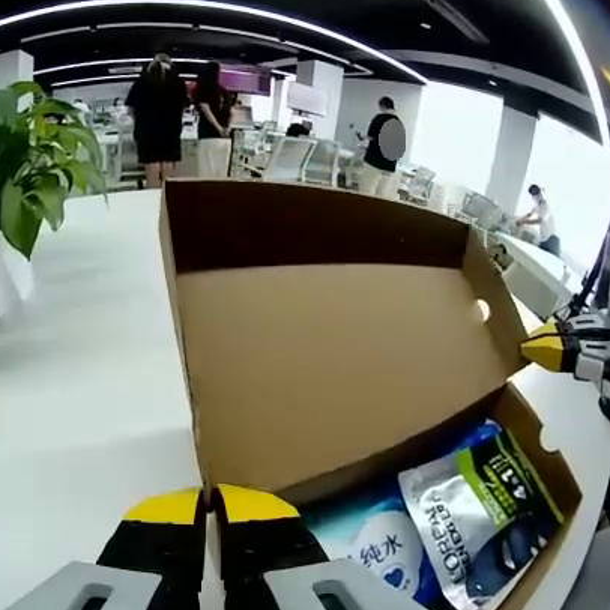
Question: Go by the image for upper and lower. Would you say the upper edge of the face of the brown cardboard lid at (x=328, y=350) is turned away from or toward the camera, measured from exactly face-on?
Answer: away

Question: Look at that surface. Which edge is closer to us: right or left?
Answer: left

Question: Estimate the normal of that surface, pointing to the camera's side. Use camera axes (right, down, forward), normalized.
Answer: [0.42, -0.51, -0.75]

